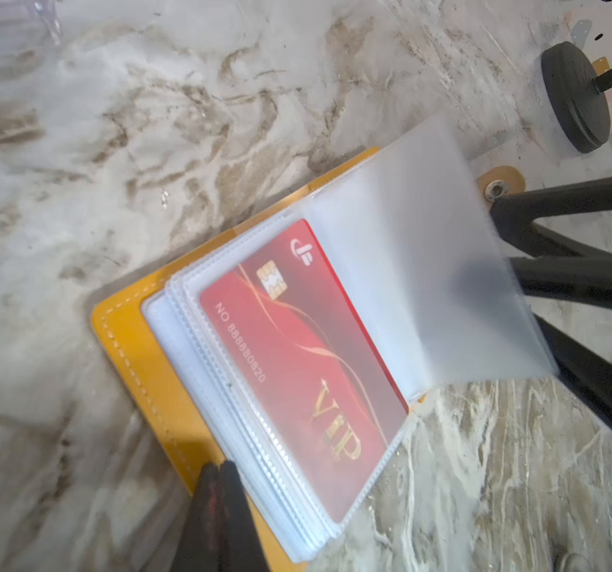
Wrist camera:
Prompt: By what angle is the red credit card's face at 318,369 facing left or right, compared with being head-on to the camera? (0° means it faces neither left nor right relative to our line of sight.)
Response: 44 degrees right.

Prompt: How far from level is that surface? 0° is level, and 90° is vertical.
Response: 1 degree.

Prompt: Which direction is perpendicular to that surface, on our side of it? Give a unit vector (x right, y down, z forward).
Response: [0.66, -0.21, -0.72]

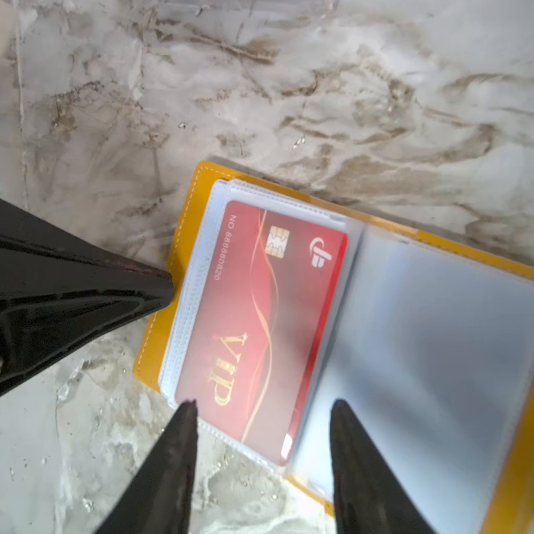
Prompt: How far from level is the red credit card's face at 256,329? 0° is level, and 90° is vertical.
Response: 1 degree.

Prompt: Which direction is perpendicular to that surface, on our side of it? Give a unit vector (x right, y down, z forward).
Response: [-0.35, 0.01, -0.94]

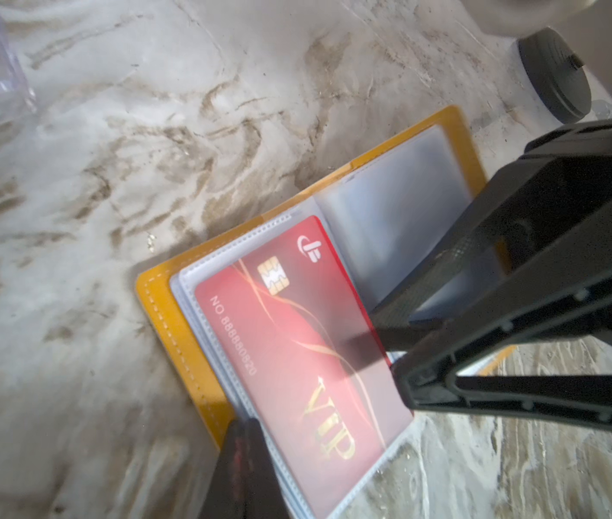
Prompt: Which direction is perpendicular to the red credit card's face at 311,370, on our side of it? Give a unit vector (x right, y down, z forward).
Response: [0.53, -0.17, -0.83]

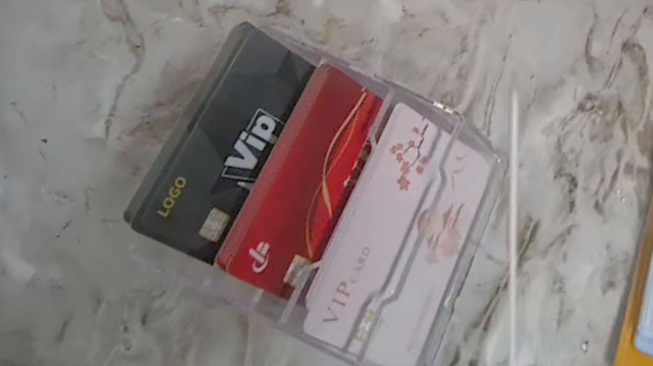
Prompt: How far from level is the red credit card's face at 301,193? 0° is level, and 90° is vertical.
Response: 46 degrees.

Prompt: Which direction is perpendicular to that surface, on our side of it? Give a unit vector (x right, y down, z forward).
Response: [0.38, 0.06, -0.92]

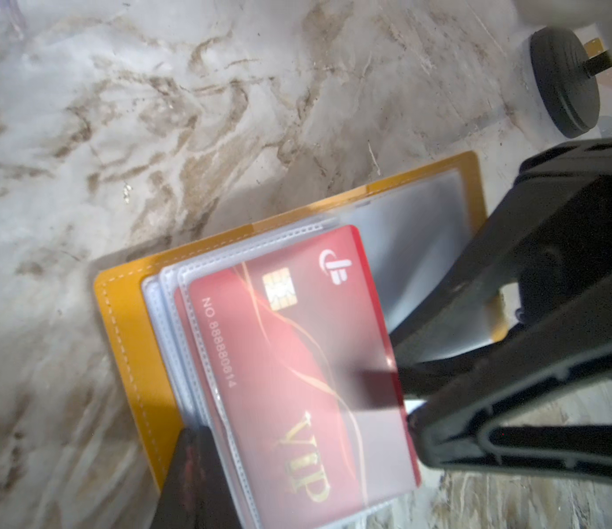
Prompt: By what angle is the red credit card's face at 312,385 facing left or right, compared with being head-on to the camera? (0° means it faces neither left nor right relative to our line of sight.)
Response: 26 degrees right.

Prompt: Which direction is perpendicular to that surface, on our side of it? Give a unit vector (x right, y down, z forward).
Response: [0.42, -0.03, -0.91]

